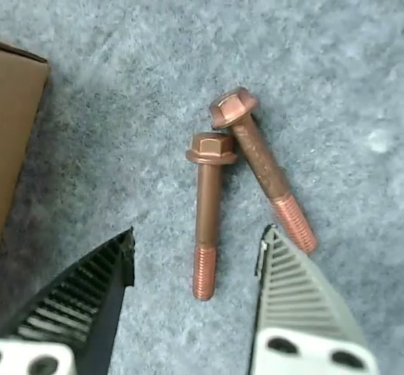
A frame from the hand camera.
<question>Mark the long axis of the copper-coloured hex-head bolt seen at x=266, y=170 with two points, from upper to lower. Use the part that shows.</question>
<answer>x=223, y=94 and x=312, y=250</answer>
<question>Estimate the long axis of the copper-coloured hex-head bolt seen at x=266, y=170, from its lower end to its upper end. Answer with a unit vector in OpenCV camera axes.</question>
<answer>(-0.50, -0.79, -0.35)</answer>
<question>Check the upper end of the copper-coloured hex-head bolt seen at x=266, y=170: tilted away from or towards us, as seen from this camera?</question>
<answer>towards</answer>
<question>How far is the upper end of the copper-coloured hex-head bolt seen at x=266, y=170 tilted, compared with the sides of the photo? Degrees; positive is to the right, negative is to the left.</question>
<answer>-29</answer>
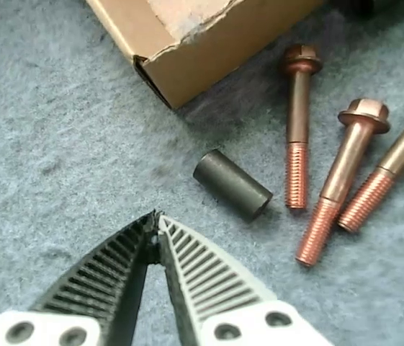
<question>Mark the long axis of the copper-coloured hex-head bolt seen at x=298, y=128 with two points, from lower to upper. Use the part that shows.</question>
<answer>x=294, y=208 and x=302, y=43</answer>
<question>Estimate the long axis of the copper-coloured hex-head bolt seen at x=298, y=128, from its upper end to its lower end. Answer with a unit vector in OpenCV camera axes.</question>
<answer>(-0.08, 0.99, -0.14)</answer>
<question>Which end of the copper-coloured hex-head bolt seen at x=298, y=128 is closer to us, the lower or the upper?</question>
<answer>lower</answer>
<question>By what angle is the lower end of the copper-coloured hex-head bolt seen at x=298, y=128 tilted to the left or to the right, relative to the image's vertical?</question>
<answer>3° left</answer>
